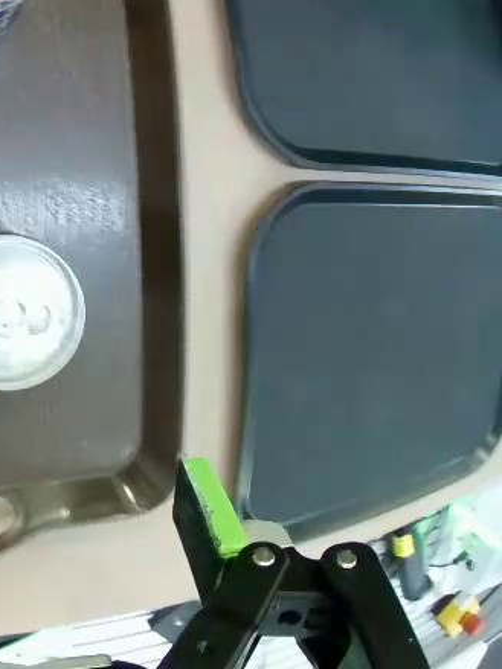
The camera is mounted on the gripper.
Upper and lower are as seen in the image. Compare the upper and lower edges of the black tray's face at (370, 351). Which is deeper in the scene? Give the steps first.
Normal (right, down, forward): x=0.51, y=0.24, z=-0.83
Result: The lower edge
